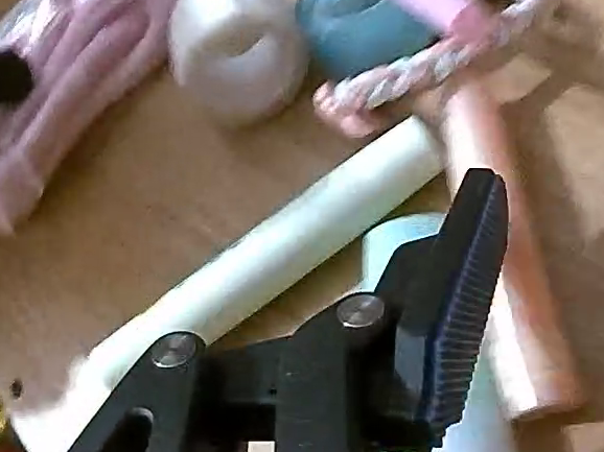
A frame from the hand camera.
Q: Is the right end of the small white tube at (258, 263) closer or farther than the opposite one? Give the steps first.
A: Ends: right (438, 144); left (84, 379)
Axis, left to right (right, down, forward): [0.83, -0.55, -0.10]
Result: Closer
